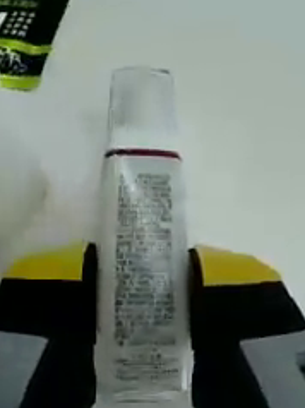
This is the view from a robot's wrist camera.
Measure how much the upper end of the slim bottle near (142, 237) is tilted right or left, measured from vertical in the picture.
1° left
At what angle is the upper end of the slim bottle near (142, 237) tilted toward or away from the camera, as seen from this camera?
25° away
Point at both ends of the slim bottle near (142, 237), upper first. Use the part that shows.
(140, 67) and (144, 402)
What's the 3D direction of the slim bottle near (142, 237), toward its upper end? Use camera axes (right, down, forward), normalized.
(-0.02, -0.91, 0.42)
